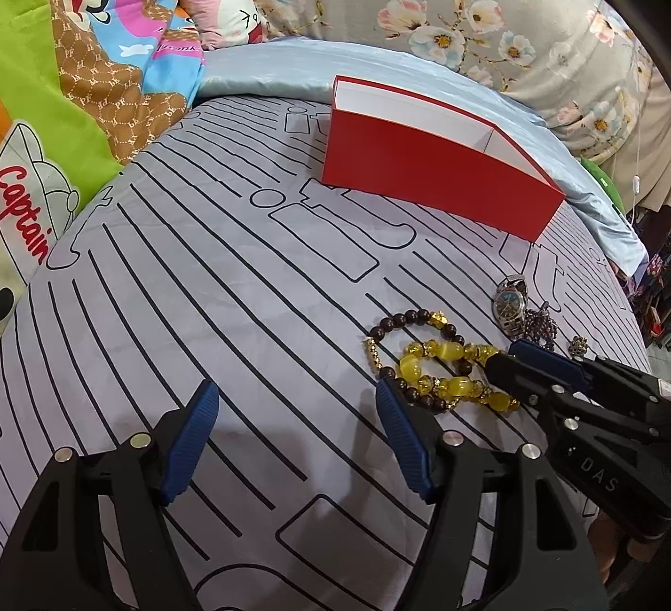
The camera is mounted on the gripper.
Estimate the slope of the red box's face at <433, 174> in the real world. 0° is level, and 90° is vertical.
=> 89°
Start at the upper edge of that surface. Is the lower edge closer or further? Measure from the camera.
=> further
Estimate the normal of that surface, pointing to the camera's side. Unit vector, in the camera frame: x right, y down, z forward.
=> [-0.07, 0.83, -0.55]
